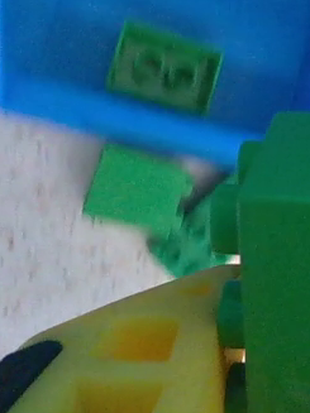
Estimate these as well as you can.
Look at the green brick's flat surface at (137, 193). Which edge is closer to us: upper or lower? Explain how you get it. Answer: Normal (right, down, forward): [0.09, 0.17, -0.98]
Result: The upper edge
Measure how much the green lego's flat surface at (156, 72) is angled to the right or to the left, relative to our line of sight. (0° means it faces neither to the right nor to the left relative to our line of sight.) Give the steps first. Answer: Normal (right, down, forward): [-0.02, 0.30, -0.95]
Result: 1 degree to the left
